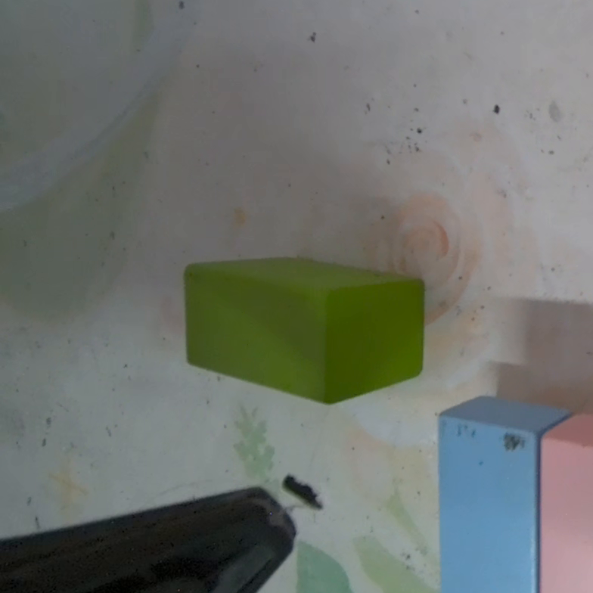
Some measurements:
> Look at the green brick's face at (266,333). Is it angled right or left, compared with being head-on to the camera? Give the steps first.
Normal (right, down, forward): [-0.85, 0.11, -0.52]
Result: left
